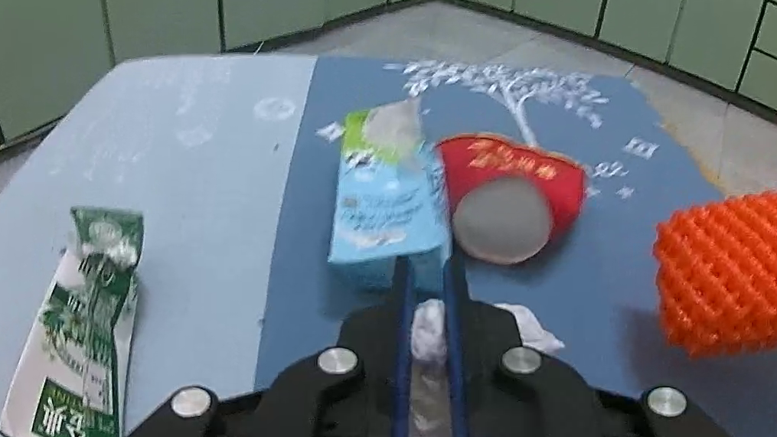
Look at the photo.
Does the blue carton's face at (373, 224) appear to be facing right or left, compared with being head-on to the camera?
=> Left
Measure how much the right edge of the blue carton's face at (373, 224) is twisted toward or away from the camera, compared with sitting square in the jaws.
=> Toward by 5°
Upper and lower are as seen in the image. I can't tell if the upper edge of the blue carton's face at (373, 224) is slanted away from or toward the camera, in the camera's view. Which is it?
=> Away
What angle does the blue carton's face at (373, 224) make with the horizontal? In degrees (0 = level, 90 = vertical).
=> 10°
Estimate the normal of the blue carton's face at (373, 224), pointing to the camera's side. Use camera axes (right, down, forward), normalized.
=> x=-0.13, y=-0.73, z=-0.68
